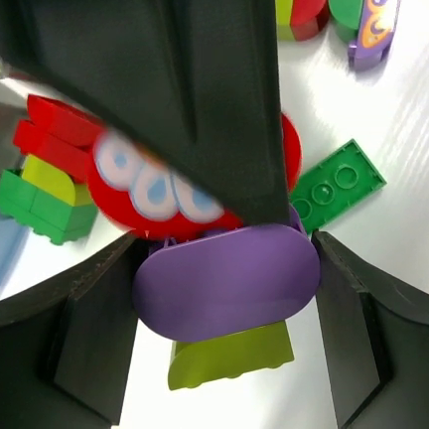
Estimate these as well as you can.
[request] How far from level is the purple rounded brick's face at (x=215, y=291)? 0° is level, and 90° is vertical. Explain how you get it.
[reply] Normal (right, down, forward): [-0.02, 0.37, -0.93]
Up: [-0.32, 0.12, -0.94]
Result: 23°
